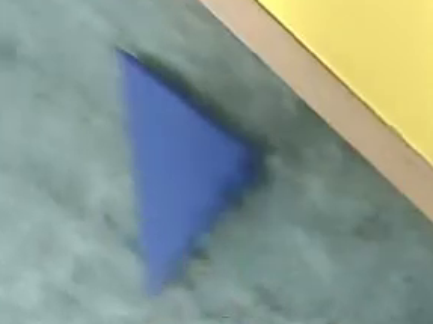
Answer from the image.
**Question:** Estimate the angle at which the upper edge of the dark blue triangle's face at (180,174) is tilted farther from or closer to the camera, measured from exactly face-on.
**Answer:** 0 deg.

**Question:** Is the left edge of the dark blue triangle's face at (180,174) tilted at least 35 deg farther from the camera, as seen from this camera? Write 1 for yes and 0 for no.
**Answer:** 0

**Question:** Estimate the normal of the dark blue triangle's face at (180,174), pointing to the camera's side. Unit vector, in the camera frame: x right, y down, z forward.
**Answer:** (-0.32, -0.02, -0.95)

